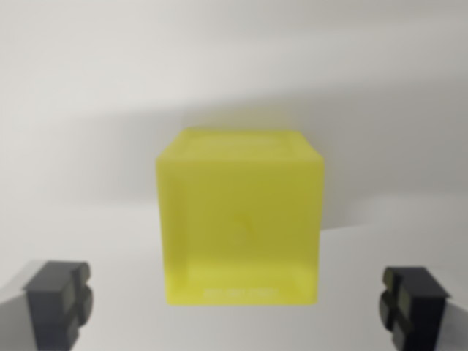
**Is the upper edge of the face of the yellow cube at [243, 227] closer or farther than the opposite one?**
closer

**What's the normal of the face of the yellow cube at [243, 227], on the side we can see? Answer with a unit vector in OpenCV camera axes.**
x=-0.01, y=0.27, z=-0.96

